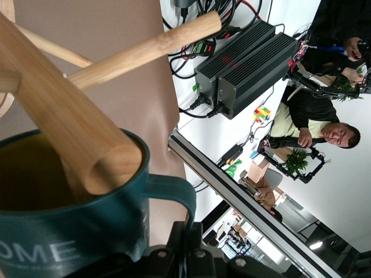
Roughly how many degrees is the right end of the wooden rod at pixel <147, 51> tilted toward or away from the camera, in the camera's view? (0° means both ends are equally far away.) 7° away from the camera
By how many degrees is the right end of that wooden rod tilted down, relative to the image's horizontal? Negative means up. -24
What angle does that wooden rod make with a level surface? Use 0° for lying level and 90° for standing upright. 18°
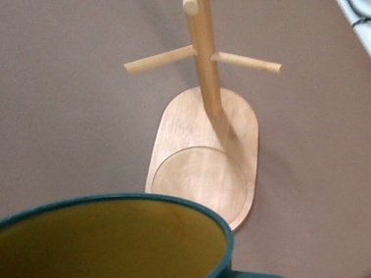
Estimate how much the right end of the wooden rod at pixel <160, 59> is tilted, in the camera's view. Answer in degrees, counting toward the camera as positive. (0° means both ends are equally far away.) -27
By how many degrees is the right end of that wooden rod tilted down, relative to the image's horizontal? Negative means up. -16
